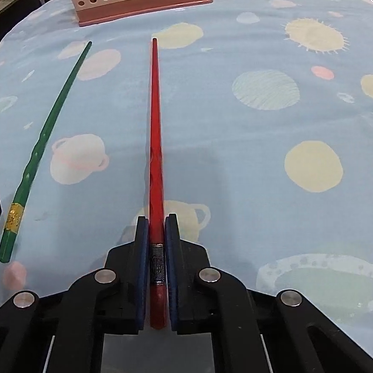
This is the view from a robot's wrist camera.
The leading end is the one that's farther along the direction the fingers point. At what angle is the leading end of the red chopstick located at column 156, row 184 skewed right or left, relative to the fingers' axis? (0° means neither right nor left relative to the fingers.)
1 deg left

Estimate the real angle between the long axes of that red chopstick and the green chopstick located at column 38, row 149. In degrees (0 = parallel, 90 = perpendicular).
6 deg

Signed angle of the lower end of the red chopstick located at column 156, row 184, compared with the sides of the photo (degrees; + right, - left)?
1

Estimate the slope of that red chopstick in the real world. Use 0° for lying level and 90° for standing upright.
4 deg

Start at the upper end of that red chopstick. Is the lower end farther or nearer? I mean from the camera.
Nearer

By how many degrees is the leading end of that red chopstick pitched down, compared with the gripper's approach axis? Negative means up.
-35

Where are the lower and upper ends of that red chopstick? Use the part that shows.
column 158, row 329 and column 154, row 38

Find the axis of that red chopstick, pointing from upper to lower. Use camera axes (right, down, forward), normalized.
x=0.08, y=0.82, z=-0.57

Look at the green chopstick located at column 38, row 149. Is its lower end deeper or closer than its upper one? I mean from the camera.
Closer

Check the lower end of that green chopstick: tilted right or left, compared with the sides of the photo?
Left

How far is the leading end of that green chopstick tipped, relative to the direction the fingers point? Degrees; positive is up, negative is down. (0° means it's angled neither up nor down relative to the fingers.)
39

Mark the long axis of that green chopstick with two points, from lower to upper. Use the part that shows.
column 2, row 262 and column 90, row 41

